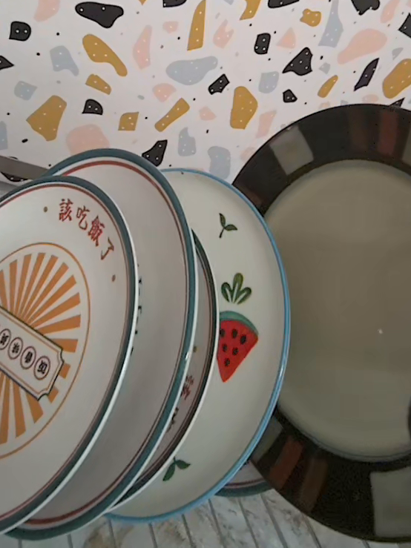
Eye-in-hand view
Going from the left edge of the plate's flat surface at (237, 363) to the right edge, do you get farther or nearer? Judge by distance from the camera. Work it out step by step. Normal (right, down, forward): (-0.44, -0.29, -0.85)
Result: Nearer.
